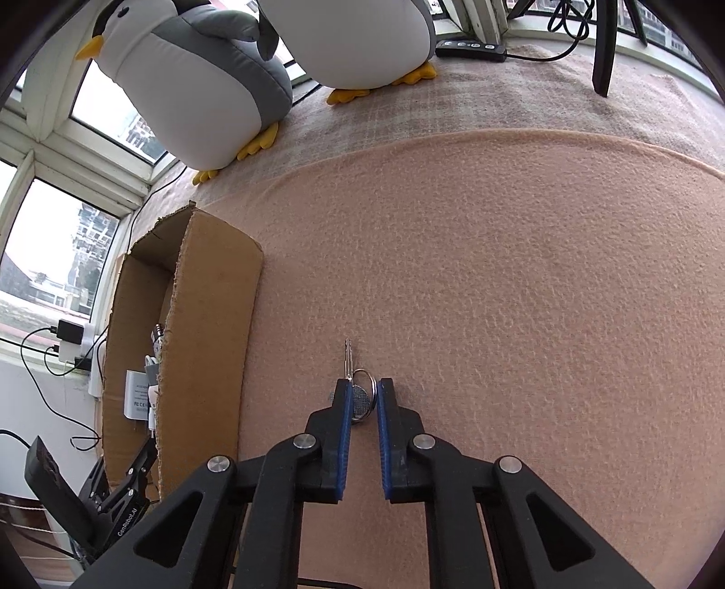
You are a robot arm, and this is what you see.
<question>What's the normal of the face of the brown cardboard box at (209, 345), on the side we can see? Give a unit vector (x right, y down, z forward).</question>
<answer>x=0.94, y=-0.01, z=-0.35</answer>
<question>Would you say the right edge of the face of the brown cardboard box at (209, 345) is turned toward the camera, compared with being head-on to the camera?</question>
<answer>No.</answer>
